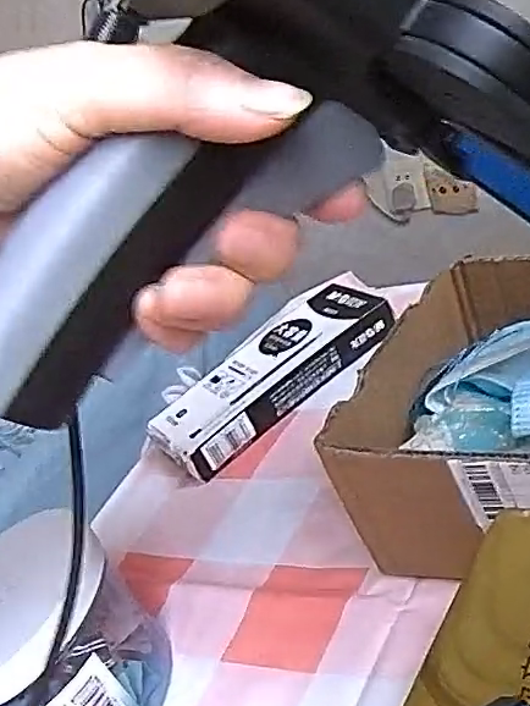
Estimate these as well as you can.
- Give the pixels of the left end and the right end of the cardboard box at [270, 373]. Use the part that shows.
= [166, 465] and [379, 287]
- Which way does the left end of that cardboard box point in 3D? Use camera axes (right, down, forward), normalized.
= (-0.75, 0.56, -0.35)
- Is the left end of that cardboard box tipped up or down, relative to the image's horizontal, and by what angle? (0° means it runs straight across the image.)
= down by 40°
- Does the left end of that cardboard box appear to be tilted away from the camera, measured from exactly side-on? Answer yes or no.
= no
